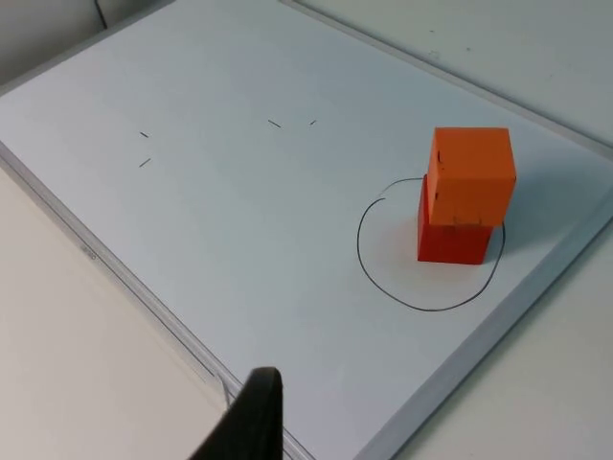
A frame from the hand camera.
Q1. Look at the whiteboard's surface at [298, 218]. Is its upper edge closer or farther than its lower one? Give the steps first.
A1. Normal (right, down, forward): [-0.09, -0.63, -0.77]
Result: Farther

